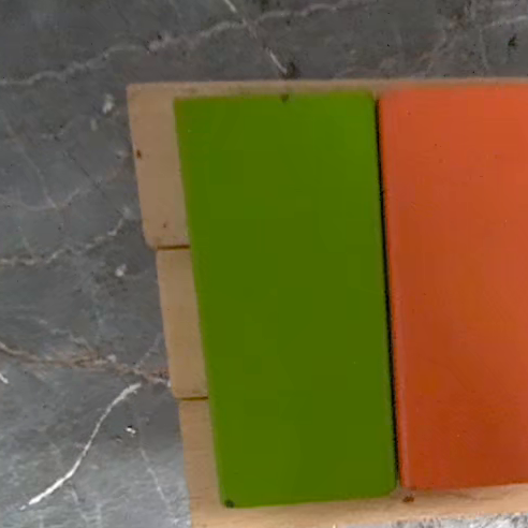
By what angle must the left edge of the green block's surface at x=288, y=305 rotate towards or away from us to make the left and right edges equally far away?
Turn it towards us by 7 deg.
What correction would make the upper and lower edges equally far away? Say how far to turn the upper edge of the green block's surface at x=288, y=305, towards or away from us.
Turn it away from us by 6 deg.
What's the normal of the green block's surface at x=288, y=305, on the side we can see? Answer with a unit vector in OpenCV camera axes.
[-0.14, 0.06, -0.99]
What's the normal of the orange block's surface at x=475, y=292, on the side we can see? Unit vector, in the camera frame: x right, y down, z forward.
[-0.14, 0.06, -0.99]
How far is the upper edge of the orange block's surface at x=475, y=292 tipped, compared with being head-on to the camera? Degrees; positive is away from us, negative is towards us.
-5
